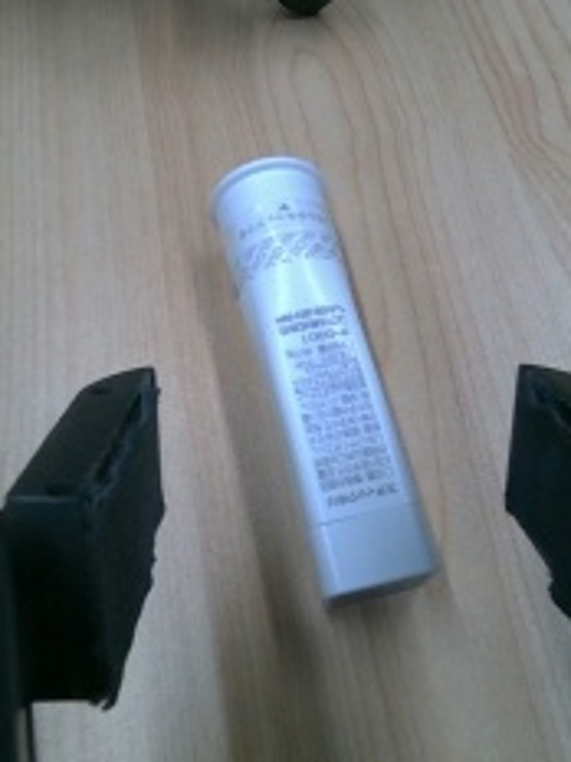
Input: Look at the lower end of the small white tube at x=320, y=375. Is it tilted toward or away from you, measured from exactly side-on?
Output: toward me
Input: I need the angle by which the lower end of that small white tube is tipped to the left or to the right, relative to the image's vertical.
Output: to the right by 16°
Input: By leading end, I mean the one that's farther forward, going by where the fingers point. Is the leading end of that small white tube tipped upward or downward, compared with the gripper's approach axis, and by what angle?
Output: upward by 47°
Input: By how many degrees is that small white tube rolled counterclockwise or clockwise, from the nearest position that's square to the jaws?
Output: counterclockwise by 18°
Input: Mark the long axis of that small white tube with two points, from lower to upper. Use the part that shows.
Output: x=384, y=593 and x=257, y=160
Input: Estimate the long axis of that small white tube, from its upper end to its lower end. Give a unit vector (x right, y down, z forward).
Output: [0.24, 0.88, -0.40]
